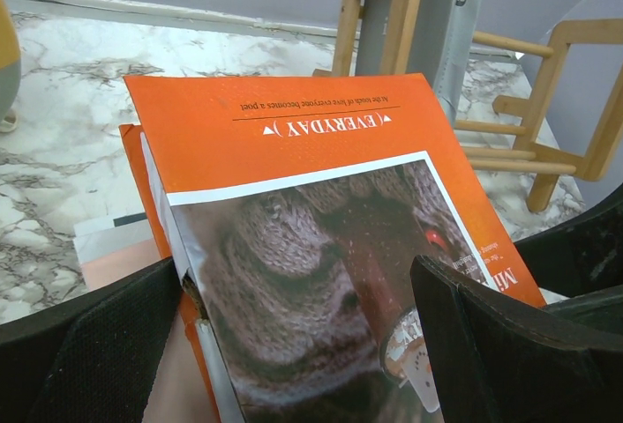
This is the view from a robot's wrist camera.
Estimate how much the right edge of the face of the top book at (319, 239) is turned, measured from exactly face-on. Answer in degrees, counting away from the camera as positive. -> 29
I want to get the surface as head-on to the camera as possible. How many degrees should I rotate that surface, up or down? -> Turn it 19° down.
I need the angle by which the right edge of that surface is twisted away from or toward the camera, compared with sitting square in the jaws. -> 26° away.
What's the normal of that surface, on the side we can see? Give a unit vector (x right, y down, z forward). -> (0.45, -0.35, -0.82)
